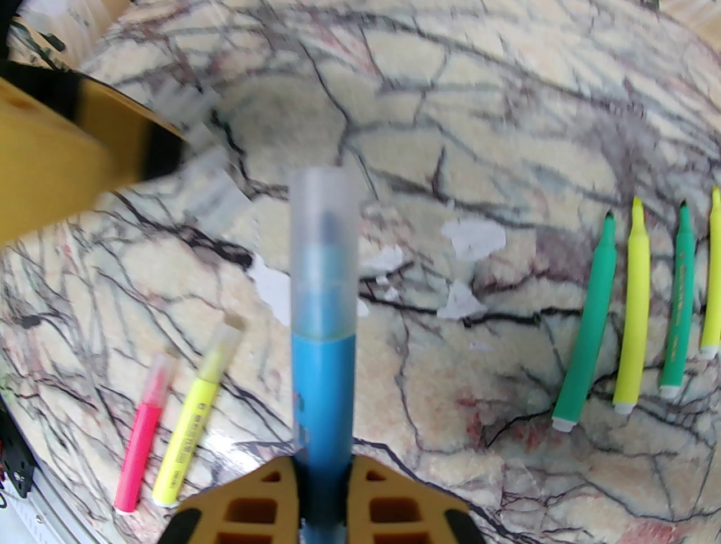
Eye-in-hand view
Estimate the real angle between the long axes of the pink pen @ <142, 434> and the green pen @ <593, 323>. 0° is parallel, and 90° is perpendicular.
3°
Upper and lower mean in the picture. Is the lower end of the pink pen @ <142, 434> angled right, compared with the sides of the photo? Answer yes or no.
No
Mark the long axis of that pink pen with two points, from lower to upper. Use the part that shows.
<122, 513> and <168, 354>
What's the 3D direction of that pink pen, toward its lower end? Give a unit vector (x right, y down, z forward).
[-0.33, 0.92, -0.21]
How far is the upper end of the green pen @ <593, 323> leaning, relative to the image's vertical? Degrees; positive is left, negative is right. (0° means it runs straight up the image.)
-13
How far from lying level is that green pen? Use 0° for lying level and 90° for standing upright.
0°
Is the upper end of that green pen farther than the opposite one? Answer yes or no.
Yes
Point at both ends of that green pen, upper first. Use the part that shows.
<610, 212> and <559, 430>
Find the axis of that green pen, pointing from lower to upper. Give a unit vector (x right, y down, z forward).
[0.36, -0.91, 0.19]
